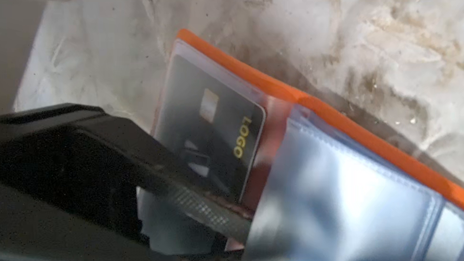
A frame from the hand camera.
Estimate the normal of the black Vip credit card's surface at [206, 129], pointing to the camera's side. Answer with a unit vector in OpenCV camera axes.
(-0.75, 0.06, -0.66)
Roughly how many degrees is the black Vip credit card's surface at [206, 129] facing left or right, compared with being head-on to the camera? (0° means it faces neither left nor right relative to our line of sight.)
53 degrees left
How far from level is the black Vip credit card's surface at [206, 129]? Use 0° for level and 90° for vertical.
6 degrees
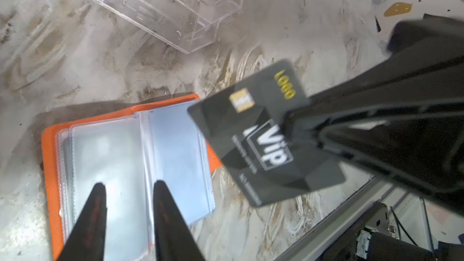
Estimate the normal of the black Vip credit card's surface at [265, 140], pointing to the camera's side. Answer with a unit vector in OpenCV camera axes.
(0.19, 0.57, -0.80)
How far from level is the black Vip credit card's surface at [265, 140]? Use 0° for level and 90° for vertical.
47 degrees
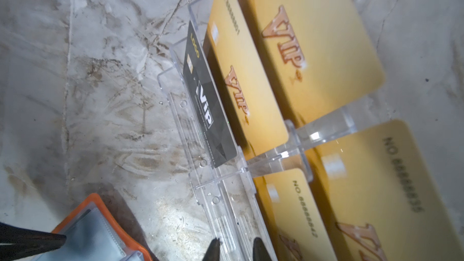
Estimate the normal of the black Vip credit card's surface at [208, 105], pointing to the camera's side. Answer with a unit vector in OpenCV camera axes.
(-0.88, 0.23, -0.42)
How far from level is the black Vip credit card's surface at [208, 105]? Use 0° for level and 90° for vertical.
61 degrees
